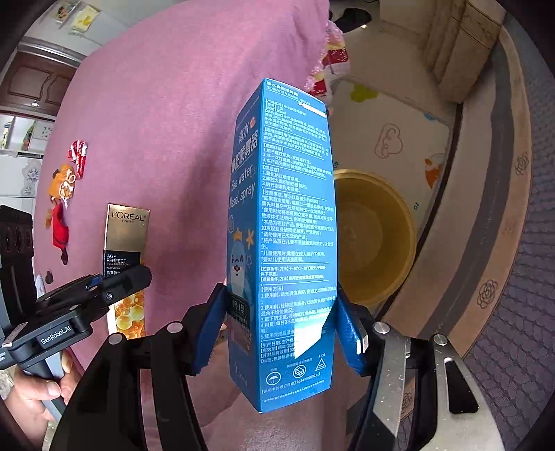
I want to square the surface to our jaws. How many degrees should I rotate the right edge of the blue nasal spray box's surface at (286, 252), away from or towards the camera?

turn it 26 deg towards the camera

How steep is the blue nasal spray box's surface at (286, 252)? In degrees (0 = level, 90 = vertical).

46 deg

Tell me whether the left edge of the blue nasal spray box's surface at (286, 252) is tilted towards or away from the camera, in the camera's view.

towards the camera

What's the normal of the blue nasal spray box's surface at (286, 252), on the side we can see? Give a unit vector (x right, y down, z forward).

x=0.45, y=-0.14, z=-0.88

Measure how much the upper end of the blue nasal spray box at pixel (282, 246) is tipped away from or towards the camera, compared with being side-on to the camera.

8 deg away from the camera

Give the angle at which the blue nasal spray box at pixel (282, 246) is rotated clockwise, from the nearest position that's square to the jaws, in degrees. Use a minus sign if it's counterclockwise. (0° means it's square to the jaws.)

2

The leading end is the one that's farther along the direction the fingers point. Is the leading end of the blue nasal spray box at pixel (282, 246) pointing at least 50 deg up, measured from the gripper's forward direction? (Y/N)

Y

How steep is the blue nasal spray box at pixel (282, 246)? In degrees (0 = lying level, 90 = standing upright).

8 deg

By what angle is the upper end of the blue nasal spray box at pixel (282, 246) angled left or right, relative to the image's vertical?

2 deg right

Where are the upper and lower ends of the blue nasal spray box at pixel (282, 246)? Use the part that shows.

(287, 78) and (274, 413)

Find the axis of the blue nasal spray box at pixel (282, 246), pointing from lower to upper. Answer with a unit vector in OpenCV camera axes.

x=0.04, y=-0.99, z=0.16

